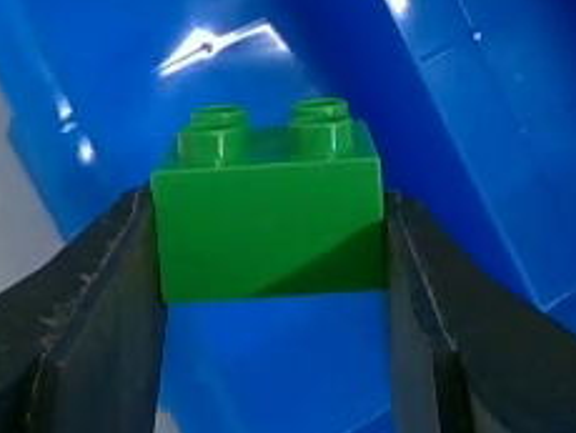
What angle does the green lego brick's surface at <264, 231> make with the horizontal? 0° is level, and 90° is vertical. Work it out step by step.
Normal (right, down, forward): x=-0.02, y=0.25, z=-0.97
Up: x=0.21, y=0.05, z=-0.98
Result: 17°
